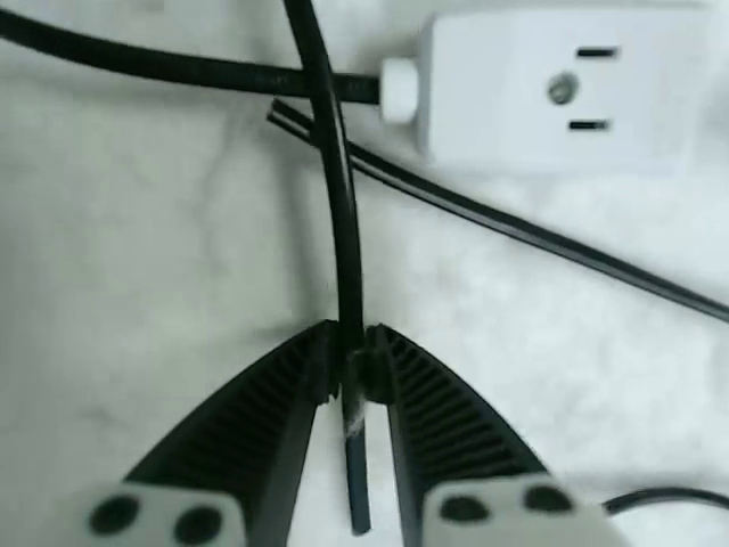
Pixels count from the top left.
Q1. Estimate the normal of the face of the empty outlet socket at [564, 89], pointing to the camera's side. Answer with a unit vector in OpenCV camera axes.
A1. (-0.06, 0.30, -0.95)

